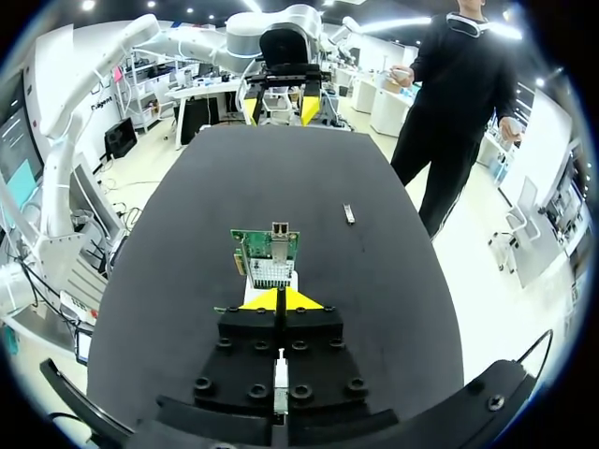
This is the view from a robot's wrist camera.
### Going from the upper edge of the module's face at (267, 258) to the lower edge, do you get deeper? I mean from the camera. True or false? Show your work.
Normal (right, down, forward): [-0.02, 0.73, -0.68]
Result: True.

